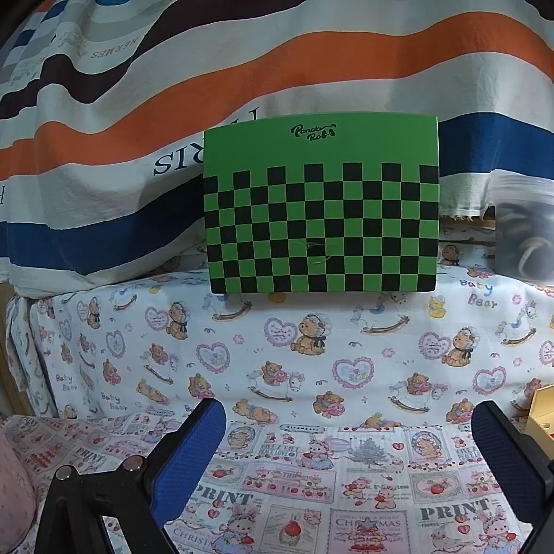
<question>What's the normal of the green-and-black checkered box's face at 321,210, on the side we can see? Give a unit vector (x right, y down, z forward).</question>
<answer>[-0.25, 0.23, -0.94]</answer>
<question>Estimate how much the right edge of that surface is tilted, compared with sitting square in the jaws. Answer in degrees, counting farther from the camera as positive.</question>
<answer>-2</answer>
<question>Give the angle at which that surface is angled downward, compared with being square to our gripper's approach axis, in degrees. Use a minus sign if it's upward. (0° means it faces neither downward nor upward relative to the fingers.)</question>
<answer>5</answer>
